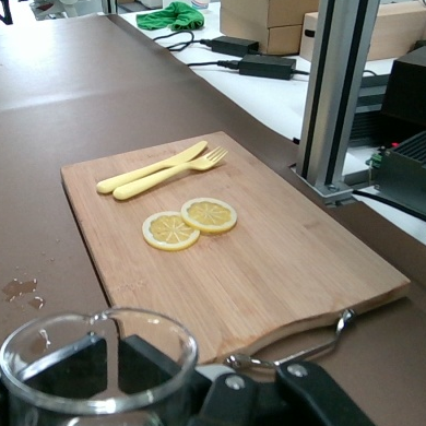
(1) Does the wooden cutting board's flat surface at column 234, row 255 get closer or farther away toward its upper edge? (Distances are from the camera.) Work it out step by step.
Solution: Normal (right, down, forward): [0.03, -0.80, -0.60]
Result: Farther away.
